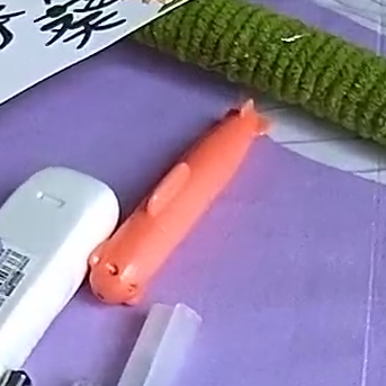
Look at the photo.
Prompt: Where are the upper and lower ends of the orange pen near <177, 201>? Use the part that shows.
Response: <257, 107> and <97, 297>

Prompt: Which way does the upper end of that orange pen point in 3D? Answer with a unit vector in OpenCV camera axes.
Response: [0.54, -0.65, 0.53]

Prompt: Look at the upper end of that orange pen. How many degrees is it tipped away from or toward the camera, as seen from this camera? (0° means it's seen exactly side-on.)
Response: away from the camera by 32 degrees

